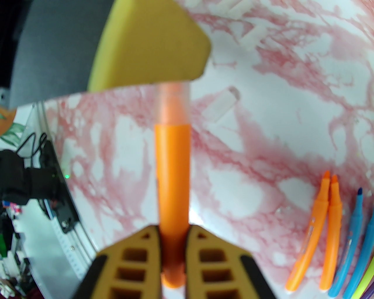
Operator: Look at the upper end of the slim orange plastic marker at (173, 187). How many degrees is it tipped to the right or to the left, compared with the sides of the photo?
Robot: 0°
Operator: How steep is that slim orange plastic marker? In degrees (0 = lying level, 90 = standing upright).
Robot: 14°
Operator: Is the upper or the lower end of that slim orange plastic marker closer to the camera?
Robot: the upper end
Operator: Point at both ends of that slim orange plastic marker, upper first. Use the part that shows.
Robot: (173, 82) and (173, 288)
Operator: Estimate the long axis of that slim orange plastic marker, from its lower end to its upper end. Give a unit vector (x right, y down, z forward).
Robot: [0.01, -0.99, -0.15]
